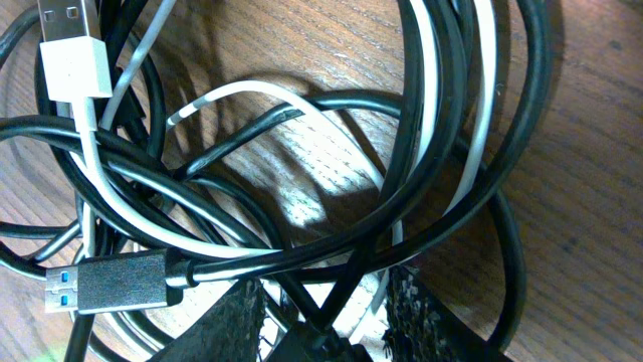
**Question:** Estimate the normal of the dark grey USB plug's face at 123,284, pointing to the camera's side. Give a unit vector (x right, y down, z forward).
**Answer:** [-0.14, -0.08, -0.99]

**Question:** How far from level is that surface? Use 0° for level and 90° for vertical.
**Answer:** 21°

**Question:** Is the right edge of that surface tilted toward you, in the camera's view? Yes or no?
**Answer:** Yes

